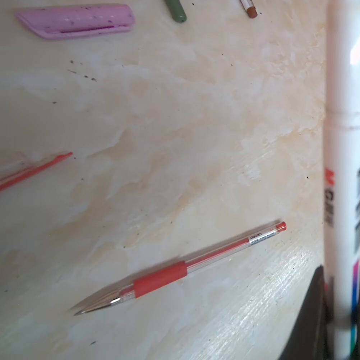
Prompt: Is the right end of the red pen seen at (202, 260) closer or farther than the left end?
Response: farther

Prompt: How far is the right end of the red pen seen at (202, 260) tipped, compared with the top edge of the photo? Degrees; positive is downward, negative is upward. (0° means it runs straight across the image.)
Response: -23

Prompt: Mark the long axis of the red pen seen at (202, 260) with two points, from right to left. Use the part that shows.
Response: (286, 224) and (74, 314)

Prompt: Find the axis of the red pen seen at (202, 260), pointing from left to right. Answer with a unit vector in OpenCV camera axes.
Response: x=0.96, y=-0.17, z=0.20

